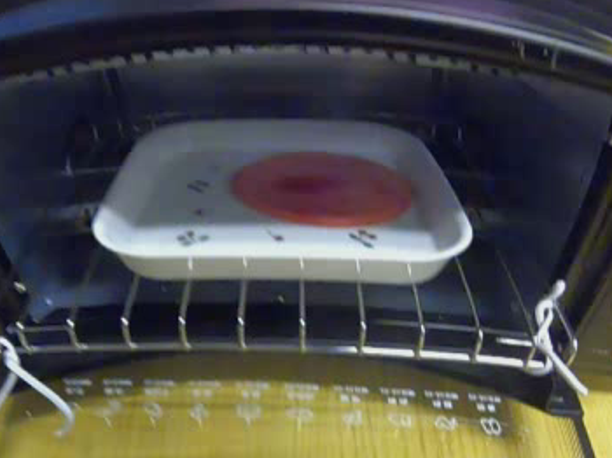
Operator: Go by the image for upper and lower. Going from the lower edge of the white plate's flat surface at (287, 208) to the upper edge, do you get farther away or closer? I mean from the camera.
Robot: Farther away
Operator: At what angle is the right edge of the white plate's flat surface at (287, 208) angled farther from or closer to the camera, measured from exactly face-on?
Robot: Farther from the camera by 2°
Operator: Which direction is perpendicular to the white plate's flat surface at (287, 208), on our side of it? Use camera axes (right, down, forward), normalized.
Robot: (0.05, -0.80, -0.59)
